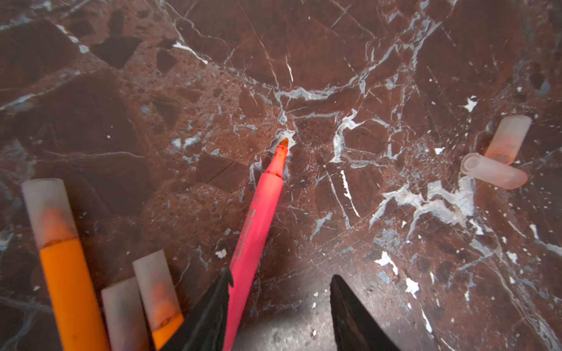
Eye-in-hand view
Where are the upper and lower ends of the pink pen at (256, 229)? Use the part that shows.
(284, 137) and (220, 349)
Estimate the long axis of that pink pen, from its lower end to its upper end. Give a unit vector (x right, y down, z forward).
[0.29, -0.93, 0.22]
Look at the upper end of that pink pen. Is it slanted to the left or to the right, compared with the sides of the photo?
To the right
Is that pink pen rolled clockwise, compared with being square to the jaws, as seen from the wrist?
Yes
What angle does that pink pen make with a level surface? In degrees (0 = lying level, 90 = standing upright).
2 degrees
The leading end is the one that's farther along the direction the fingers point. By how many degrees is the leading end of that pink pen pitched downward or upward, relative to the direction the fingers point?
Upward by 50 degrees
